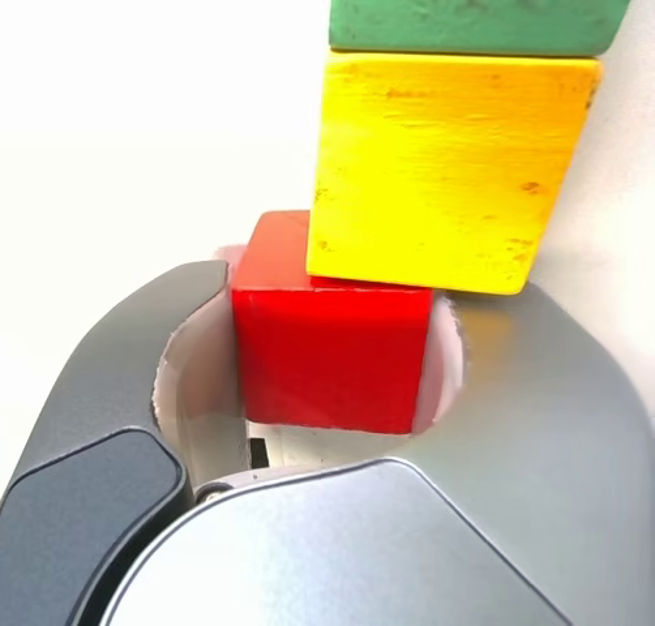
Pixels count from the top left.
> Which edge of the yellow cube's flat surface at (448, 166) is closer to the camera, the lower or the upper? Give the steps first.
Normal (right, down, forward): [-0.08, 0.52, -0.85]
Result: the upper edge
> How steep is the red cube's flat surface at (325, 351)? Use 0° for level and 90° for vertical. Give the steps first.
Normal (right, down, forward): [-0.03, 0.48, -0.88]
Up: [-0.06, 0.55, -0.83]
Result: 5°
